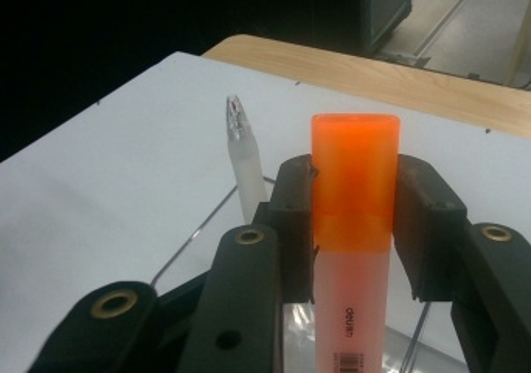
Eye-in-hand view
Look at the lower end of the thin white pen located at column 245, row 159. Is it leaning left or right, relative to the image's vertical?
right
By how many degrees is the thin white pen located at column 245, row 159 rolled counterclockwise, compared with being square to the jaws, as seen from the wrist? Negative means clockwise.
7
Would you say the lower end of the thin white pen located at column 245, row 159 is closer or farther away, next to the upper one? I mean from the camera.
farther away
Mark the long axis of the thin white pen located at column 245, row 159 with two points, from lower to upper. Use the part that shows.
column 257, row 221 and column 232, row 95
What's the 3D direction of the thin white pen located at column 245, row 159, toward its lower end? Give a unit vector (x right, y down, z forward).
(0.17, 0.95, 0.26)
